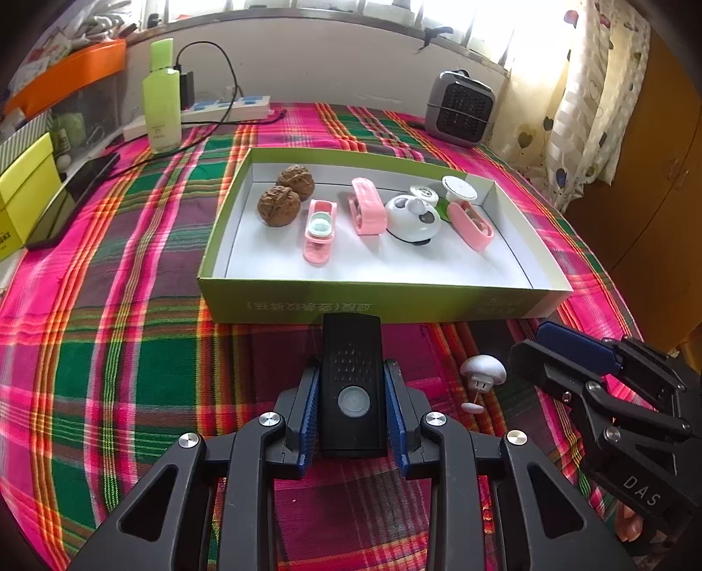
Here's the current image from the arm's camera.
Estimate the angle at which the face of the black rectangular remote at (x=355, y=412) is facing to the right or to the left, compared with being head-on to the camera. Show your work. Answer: Normal (right, down, forward): [0.11, -0.54, -0.84]
Result: 7 degrees right
